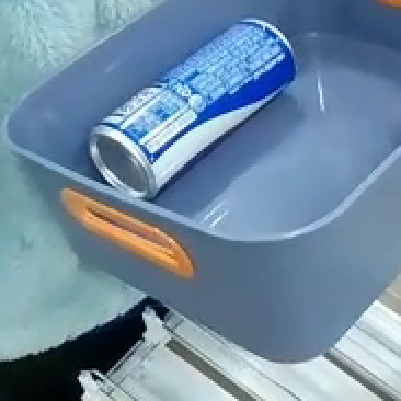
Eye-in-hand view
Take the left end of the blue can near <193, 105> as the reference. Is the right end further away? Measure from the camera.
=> yes
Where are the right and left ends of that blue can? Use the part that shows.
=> <280, 32> and <108, 181>
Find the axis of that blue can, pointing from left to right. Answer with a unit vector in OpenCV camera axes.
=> (0.62, -0.63, 0.47)
